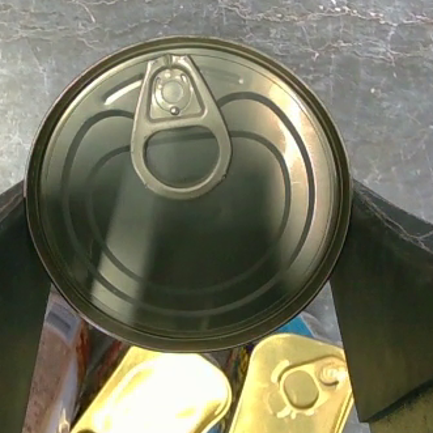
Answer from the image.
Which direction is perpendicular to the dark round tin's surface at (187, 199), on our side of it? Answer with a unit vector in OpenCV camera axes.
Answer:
[0.03, 0.26, -0.97]
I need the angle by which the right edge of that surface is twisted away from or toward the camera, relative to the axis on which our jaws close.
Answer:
Toward by 1°
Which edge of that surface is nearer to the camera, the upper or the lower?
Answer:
Upper
